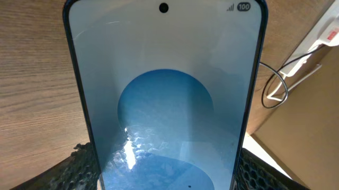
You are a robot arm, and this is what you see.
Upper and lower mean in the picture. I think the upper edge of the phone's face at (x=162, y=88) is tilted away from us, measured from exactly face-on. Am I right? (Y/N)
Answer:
N
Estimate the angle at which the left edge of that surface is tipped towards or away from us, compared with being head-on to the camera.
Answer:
2 deg away from us
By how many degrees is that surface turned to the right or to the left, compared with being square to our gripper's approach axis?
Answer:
0 deg
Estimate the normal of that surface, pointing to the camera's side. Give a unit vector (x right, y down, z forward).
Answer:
x=0.00, y=0.36, z=-0.93
